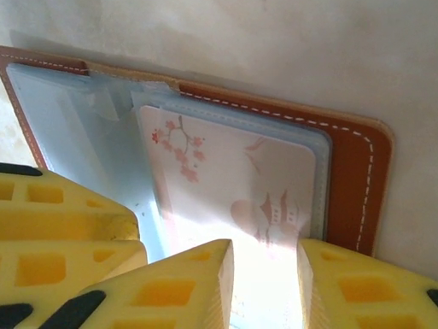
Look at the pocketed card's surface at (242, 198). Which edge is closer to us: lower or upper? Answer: The upper edge.
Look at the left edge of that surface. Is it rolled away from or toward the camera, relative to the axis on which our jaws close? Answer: Away from the camera.
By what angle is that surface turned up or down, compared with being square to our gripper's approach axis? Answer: Down by 4°.
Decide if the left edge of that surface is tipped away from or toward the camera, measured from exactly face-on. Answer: Away from the camera.
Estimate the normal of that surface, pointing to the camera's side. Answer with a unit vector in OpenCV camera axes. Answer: [-0.56, 0.51, -0.65]
